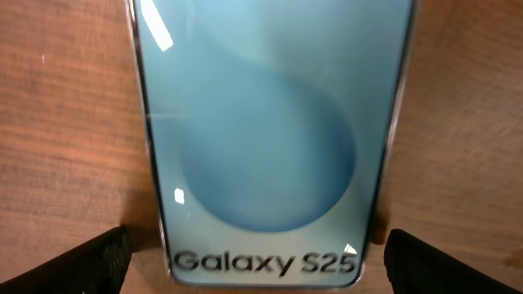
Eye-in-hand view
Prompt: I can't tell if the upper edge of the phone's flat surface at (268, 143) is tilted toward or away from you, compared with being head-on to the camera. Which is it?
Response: toward me

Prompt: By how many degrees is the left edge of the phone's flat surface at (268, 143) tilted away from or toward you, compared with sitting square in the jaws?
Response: toward me by 2°

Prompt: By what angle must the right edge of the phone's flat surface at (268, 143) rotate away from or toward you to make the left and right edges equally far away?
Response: turn it toward me by 3°

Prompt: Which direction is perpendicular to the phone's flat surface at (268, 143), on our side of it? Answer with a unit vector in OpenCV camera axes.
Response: [0.03, 0.35, -0.94]

